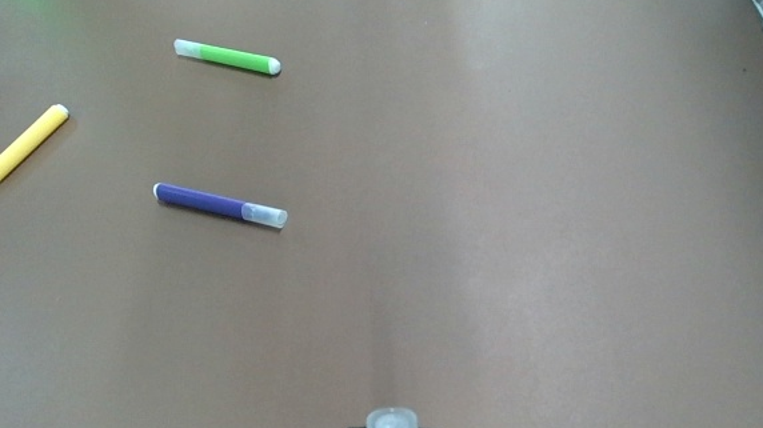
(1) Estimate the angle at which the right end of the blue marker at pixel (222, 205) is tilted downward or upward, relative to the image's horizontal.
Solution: Down by 13°
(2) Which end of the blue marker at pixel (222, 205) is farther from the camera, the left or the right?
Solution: Left
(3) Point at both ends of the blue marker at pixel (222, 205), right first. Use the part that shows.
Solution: (286, 220) and (153, 190)
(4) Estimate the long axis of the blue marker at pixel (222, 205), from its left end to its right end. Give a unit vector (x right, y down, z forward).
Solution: x=0.91, y=0.19, z=-0.36
